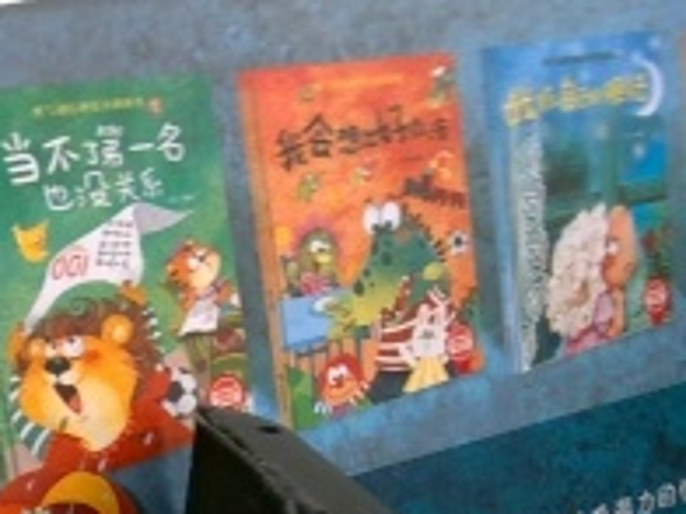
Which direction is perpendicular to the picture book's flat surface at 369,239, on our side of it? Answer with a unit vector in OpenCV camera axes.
x=0.65, y=-0.15, z=-0.74
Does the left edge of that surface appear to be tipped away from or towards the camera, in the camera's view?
towards the camera
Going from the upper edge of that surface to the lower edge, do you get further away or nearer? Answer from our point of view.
nearer
